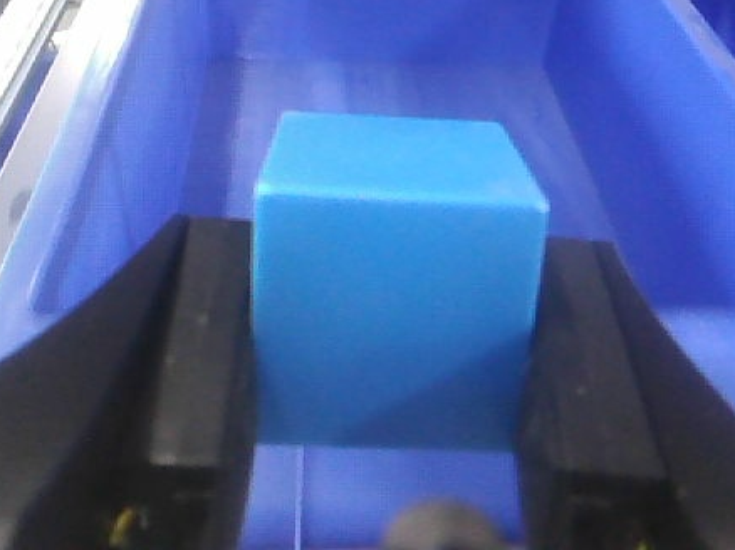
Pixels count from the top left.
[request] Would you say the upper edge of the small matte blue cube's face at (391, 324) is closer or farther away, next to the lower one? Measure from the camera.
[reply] closer
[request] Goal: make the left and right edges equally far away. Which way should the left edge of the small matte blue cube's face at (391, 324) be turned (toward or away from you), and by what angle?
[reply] turn it 3° away from me
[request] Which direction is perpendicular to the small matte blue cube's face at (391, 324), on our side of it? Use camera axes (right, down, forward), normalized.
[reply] (0.02, 0.58, -0.81)
